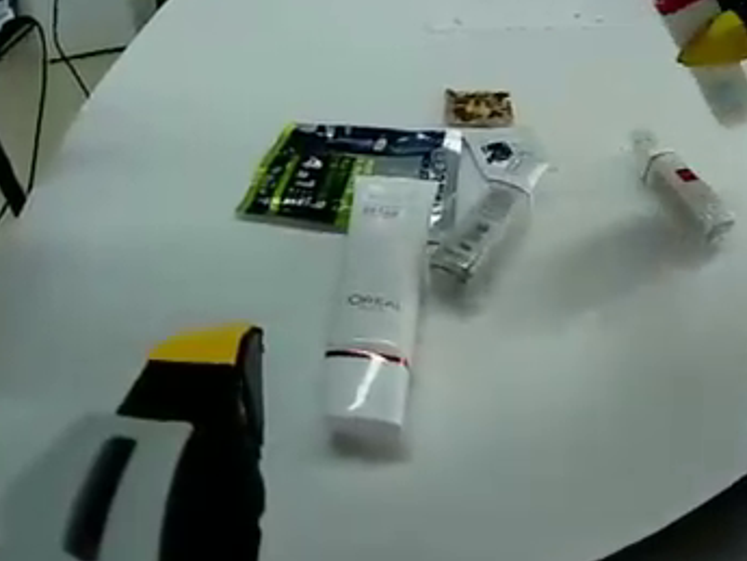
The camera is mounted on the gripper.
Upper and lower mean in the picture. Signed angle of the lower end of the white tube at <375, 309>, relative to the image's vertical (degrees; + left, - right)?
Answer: 8
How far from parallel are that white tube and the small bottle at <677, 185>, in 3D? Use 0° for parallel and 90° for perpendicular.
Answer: 17°
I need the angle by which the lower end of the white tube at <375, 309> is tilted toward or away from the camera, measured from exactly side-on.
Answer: Toward by 41°
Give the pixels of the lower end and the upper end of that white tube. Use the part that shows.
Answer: <360, 440> and <397, 176>
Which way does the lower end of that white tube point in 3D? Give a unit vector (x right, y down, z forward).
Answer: x=-0.14, y=0.74, z=-0.65
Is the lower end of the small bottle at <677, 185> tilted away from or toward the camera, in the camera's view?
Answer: Toward
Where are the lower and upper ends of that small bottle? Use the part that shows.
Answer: <723, 235> and <630, 135>
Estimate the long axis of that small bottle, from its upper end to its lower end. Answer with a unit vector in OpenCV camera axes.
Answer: x=0.15, y=0.78, z=-0.61
